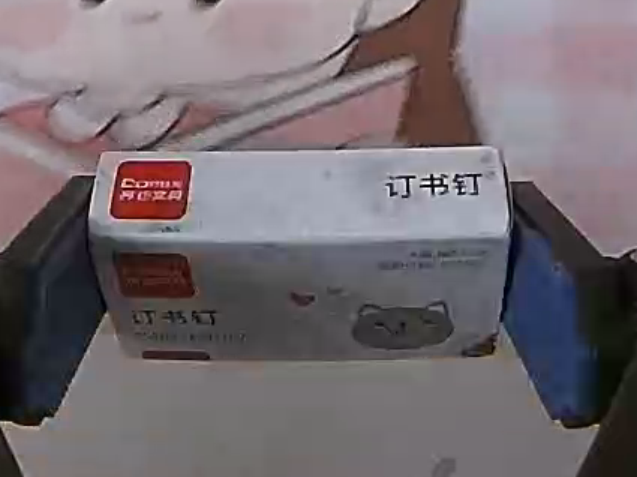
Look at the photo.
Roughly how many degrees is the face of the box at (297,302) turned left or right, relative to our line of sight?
Left by 4°
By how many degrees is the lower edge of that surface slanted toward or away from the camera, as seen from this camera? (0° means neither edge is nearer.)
Away by 49°
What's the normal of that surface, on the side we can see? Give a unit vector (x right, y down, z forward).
x=-0.03, y=0.72, z=-0.69
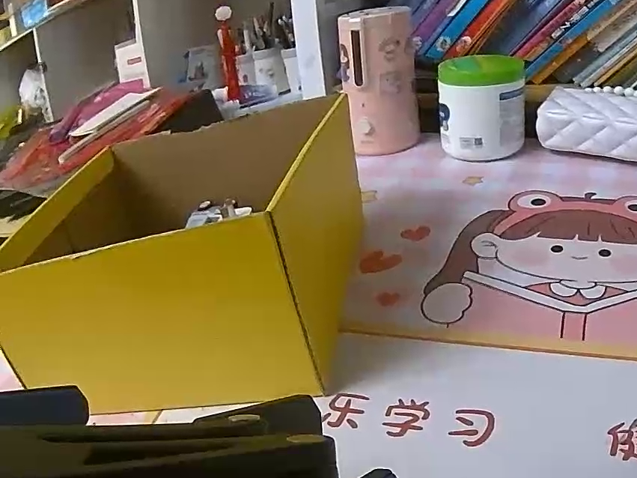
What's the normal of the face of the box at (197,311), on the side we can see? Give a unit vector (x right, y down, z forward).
x=-0.16, y=0.51, z=-0.85
